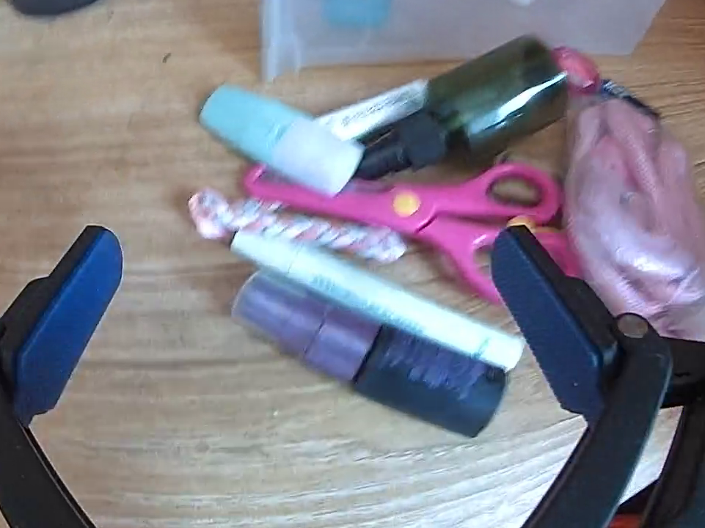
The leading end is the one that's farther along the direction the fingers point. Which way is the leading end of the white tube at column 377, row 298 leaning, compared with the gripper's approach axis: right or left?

left

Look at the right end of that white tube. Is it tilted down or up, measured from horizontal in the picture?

down

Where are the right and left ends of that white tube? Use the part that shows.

column 521, row 354 and column 236, row 230

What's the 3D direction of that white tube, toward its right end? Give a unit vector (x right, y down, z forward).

[0.90, 0.43, 0.00]

